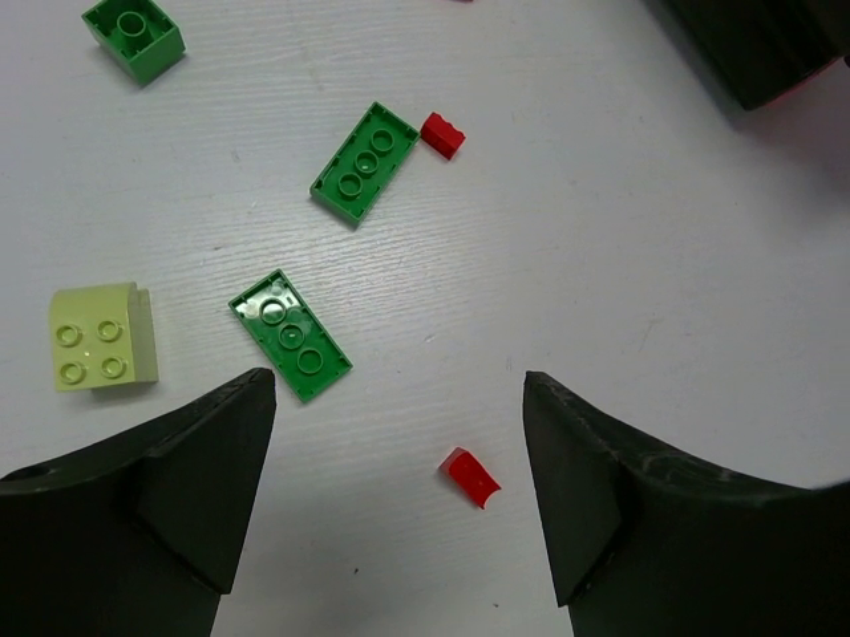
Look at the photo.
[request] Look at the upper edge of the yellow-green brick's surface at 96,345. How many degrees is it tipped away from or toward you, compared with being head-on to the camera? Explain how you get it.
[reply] Normal (right, down, forward): (0.27, -0.13, -0.95)
Result: away by 5°
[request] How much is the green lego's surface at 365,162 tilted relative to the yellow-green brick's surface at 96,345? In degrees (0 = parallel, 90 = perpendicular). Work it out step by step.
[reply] Normal (right, down, forward): (0.26, -0.07, -0.96)
Other normal: (0.27, -0.13, -0.95)
Result: 3°
